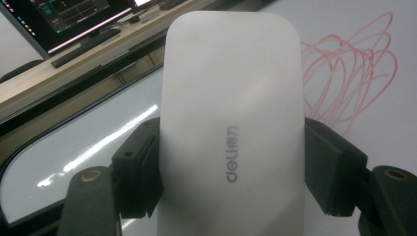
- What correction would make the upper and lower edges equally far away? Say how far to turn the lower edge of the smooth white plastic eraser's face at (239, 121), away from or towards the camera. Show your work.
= Normal (right, down, forward): [-0.01, -0.10, -0.99]
Result: turn it away from the camera by 5 degrees
